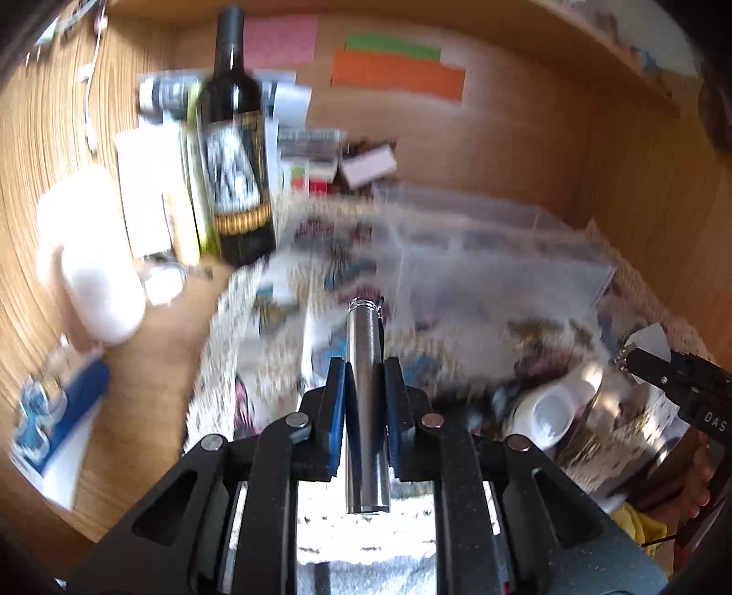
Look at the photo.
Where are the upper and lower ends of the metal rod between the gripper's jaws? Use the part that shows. 365,299 and 367,513
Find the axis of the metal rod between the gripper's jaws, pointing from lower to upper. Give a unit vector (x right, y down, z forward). (-0.01, -0.61, 0.79)
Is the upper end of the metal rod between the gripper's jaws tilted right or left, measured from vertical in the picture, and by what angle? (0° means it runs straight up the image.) left by 1 deg
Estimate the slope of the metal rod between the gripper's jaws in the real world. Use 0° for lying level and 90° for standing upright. 2 deg
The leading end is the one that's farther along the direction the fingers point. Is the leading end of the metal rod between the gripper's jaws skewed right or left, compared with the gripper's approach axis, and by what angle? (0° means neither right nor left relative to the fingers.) 0 deg
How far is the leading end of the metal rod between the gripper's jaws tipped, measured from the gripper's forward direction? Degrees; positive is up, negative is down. 22
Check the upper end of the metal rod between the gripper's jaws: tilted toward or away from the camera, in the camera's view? away from the camera
